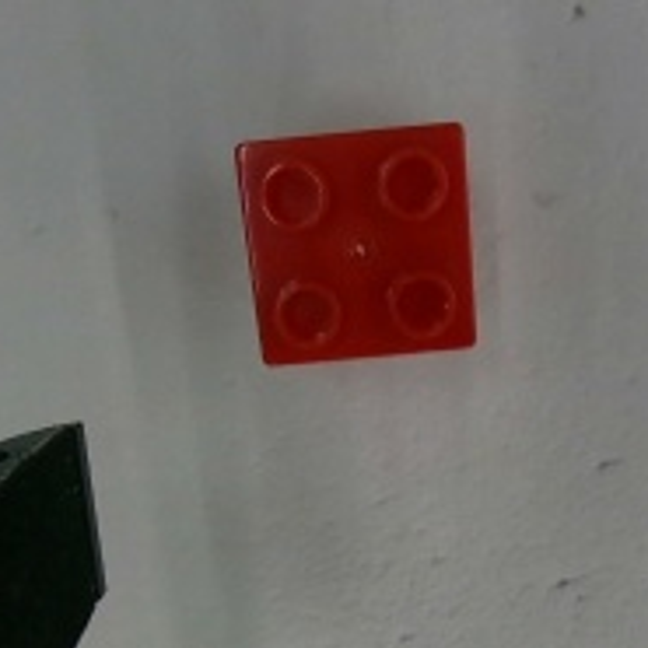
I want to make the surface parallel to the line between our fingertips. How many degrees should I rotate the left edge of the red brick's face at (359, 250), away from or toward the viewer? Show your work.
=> Normal (right, down, forward): (-0.04, 0.13, -0.99)
Line between the fingertips: (1.00, 0.00, -0.06)
Result: turn it 1 degree away from the viewer
